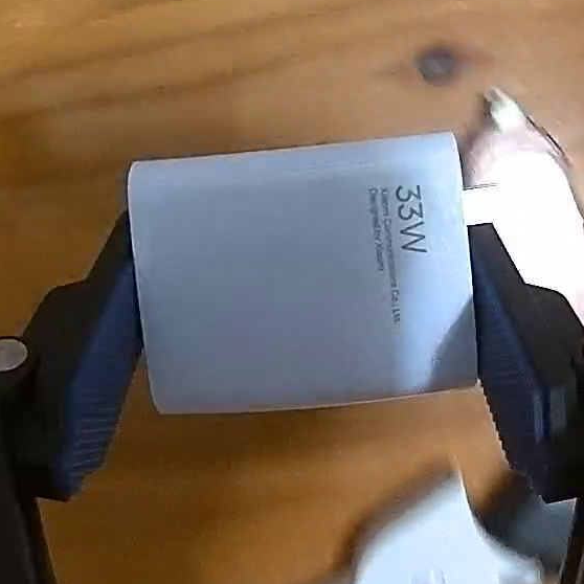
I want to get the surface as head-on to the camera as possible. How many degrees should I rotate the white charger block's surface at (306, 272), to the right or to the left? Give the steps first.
Normal (right, down, forward): x=-0.06, y=0.18, z=-0.98
Result: Turn it 2 degrees to the right

